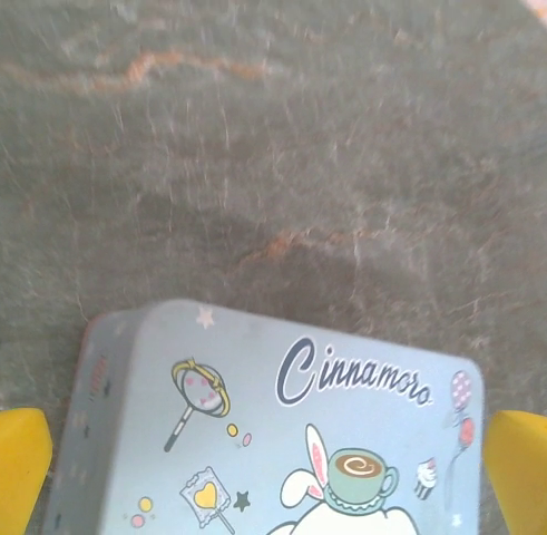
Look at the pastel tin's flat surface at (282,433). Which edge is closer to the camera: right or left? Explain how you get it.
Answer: Normal (right, down, forward): [0.58, -0.09, -0.81]
Result: Left.
